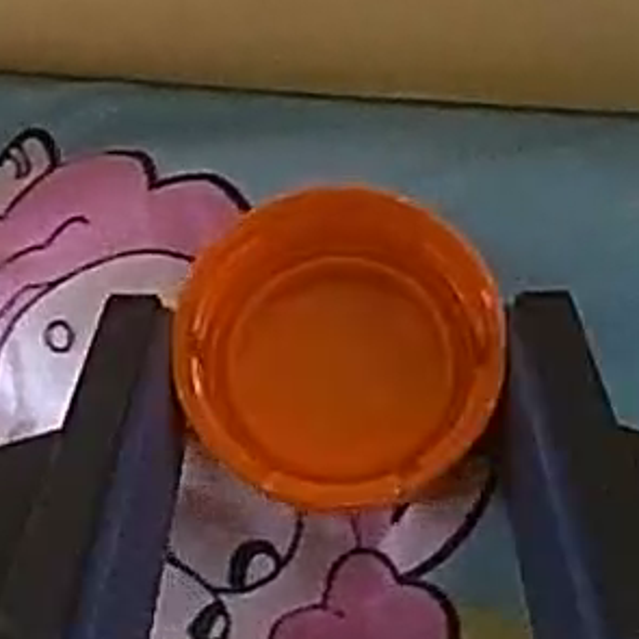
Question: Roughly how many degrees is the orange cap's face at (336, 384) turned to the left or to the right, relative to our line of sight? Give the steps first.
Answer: Normal (right, down, forward): x=-0.11, y=-0.32, z=-0.94
Result: left by 6 deg

